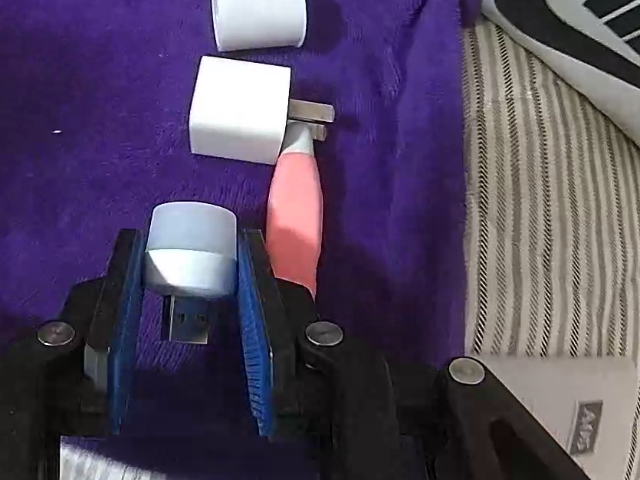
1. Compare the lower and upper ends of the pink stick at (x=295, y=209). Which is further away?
The upper end
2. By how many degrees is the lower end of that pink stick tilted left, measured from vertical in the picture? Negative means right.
2
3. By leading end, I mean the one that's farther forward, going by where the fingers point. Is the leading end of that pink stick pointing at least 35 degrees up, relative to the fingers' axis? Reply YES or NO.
YES
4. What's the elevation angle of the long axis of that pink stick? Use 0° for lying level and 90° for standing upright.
2 degrees
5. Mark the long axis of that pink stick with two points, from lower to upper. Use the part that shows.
(x=292, y=294) and (x=297, y=123)
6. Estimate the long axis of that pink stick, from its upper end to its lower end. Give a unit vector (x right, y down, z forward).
(-0.01, 0.97, -0.23)
